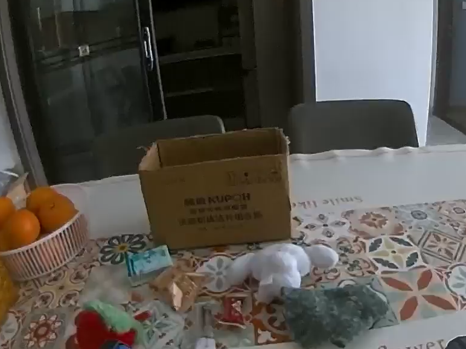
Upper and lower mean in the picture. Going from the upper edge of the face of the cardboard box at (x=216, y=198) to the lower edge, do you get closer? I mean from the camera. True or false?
False

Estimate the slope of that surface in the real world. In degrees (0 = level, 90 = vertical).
89 degrees

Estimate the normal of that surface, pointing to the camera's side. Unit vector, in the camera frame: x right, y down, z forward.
x=-0.03, y=0.41, z=-0.91

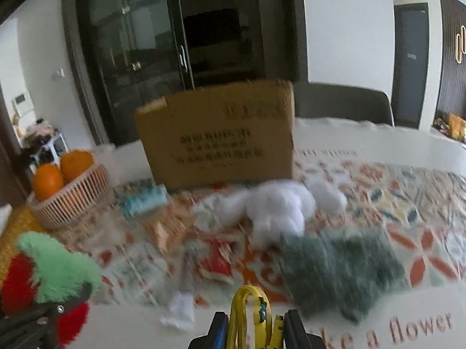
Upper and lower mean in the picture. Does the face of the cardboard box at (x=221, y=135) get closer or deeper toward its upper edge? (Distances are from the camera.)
Closer

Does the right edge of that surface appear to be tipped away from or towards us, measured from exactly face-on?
Towards

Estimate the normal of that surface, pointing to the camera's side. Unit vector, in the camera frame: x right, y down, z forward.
x=-0.09, y=0.49, z=-0.86

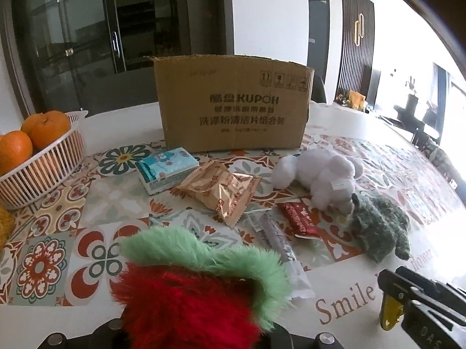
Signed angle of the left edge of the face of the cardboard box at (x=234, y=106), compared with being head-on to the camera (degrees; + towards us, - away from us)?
17

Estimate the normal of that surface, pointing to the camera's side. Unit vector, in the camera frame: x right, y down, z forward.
x=0.26, y=0.58, z=-0.77

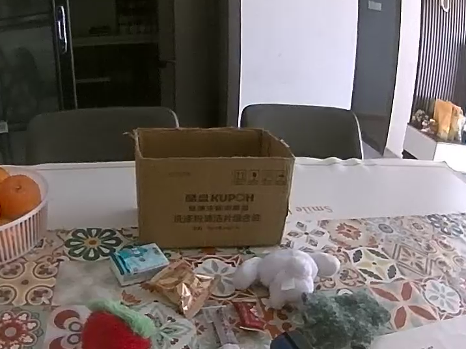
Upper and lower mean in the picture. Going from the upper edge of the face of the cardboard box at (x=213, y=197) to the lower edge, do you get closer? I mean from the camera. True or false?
False

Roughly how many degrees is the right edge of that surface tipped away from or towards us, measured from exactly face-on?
Away by 12 degrees

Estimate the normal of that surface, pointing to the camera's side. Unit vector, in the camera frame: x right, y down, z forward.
x=0.23, y=0.41, z=-0.88

